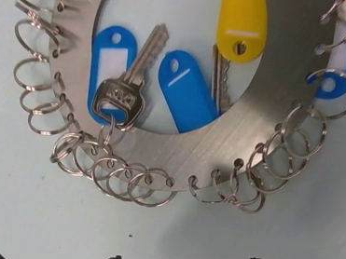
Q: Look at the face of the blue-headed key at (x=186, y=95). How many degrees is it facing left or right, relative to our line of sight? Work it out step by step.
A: Normal (right, down, forward): [-0.38, 0.02, -0.92]
Result: Left by 20°
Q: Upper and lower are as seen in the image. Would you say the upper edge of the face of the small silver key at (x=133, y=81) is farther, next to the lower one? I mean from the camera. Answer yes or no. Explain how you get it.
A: Normal (right, down, forward): [-0.26, -0.25, -0.93]
Result: Yes
